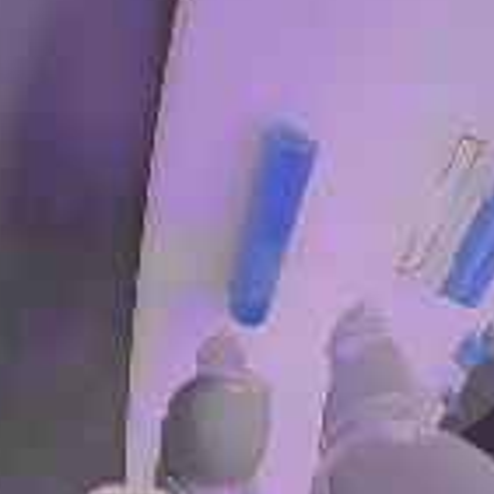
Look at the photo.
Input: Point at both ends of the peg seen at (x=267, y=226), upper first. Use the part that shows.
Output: (x=293, y=127) and (x=243, y=323)
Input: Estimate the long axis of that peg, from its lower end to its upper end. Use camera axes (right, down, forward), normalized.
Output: [0.23, -0.82, -0.52]
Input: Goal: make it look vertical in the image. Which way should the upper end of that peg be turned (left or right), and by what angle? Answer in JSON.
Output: {"turn": "left", "degrees": 15}
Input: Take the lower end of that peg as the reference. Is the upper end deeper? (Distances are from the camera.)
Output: Nope.
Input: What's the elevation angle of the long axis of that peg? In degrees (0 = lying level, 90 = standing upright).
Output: 0 deg.
